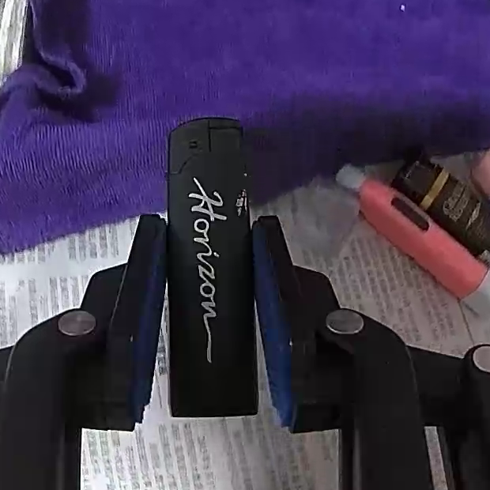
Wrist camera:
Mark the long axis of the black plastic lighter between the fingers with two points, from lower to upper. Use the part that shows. 210,417 and 206,118
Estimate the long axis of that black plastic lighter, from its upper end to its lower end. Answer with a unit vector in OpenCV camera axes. (0.04, 0.97, -0.26)
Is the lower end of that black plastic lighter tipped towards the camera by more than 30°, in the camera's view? no
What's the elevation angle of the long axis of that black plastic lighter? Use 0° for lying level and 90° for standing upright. 5°
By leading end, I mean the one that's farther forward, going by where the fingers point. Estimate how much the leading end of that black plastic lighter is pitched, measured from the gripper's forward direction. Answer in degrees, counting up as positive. 43
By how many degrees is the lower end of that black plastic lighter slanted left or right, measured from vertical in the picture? 1° right
